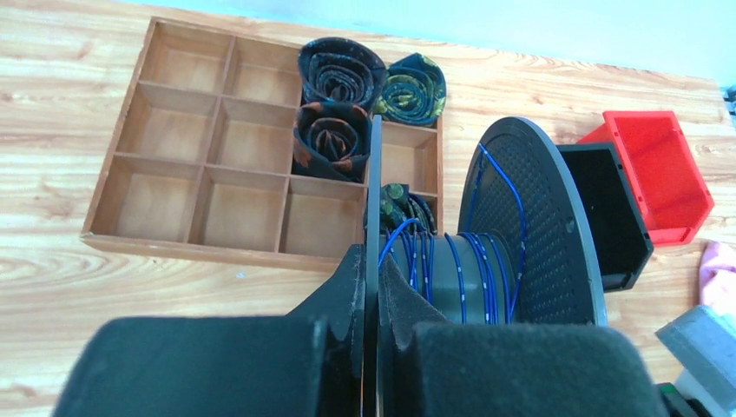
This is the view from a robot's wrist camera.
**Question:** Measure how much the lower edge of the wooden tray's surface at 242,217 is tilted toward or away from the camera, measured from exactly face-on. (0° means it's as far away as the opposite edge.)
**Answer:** 18° toward the camera

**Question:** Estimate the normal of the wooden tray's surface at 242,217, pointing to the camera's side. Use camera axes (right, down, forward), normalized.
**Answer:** x=0.21, y=-0.32, z=-0.92

